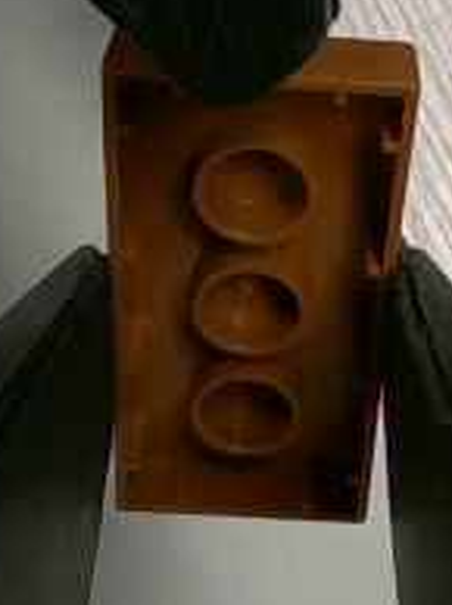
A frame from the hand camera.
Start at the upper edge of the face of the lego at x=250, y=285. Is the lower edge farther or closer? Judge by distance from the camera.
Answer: farther
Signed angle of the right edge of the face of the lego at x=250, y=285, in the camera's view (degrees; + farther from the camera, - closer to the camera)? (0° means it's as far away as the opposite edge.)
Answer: -2
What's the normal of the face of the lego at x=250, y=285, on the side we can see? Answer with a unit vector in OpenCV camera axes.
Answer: (-0.05, 0.54, -0.84)
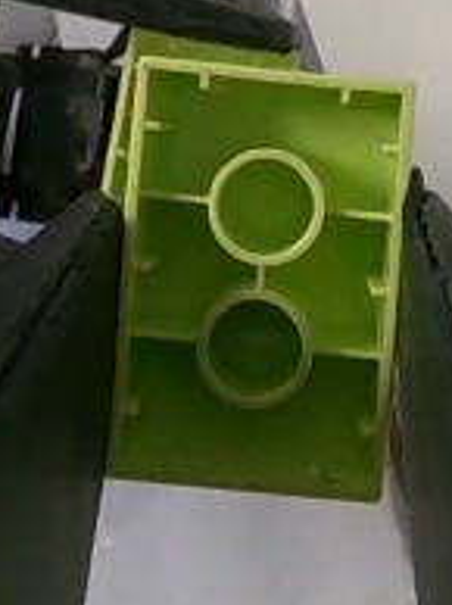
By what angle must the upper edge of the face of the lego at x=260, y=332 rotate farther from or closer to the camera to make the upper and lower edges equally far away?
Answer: turn it farther from the camera by 4 degrees
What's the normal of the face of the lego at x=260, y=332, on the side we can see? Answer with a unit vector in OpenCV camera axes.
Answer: (-0.05, 0.05, -1.00)
